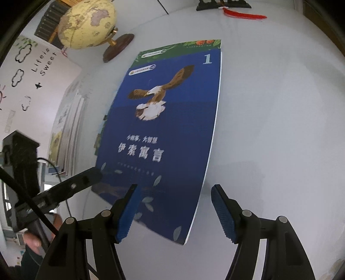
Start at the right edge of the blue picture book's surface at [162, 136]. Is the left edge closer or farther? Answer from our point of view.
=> farther
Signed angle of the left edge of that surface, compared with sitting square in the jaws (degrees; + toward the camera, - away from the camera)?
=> -24
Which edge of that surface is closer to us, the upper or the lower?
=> the lower edge
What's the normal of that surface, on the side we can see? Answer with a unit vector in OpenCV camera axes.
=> (-0.41, -0.29, -0.86)
